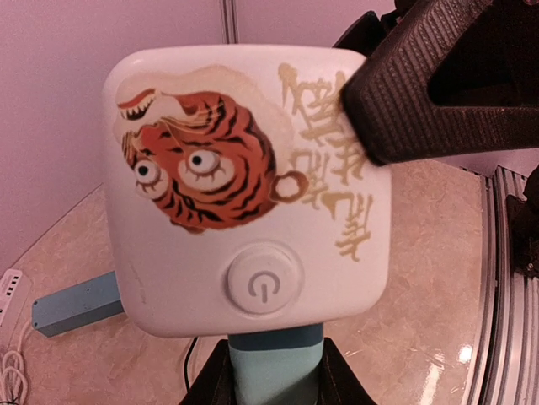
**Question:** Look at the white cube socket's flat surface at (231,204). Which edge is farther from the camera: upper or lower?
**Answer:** lower

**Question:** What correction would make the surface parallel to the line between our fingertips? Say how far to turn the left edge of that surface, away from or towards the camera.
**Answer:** turn it 7° away from the camera

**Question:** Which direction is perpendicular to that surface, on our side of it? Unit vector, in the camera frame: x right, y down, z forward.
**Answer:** [0.11, 0.15, -0.98]

